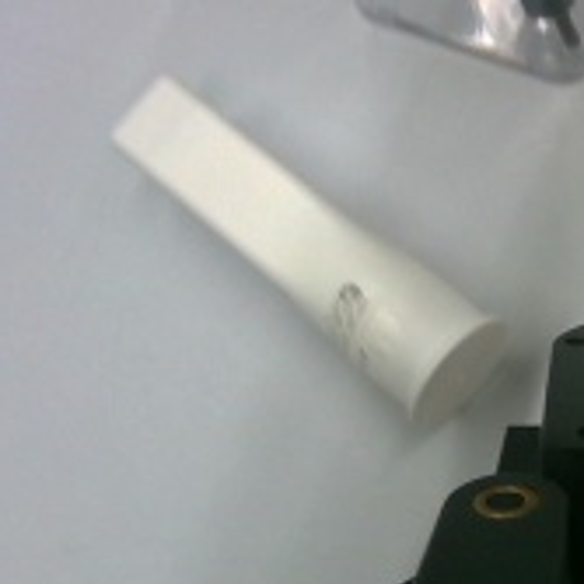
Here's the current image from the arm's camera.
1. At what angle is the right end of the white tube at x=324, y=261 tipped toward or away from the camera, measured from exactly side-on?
35° toward
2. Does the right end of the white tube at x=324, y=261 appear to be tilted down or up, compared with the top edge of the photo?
down
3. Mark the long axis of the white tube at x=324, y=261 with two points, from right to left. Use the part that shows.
x=477, y=388 and x=137, y=105
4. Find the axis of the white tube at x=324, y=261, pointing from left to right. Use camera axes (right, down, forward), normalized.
[0.62, 0.56, -0.55]
